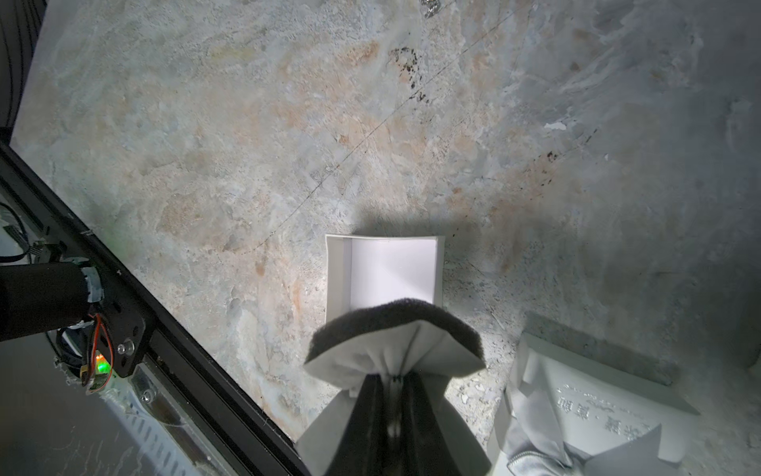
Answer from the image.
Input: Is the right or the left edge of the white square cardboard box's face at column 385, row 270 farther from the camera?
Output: left
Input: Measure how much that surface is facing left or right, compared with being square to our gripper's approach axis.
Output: left by 19 degrees
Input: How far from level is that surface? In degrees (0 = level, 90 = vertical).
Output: 0 degrees
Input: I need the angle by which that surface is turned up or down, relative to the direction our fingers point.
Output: up by 27 degrees
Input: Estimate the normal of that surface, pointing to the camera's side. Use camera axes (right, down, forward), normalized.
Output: (-0.32, 0.00, -0.95)
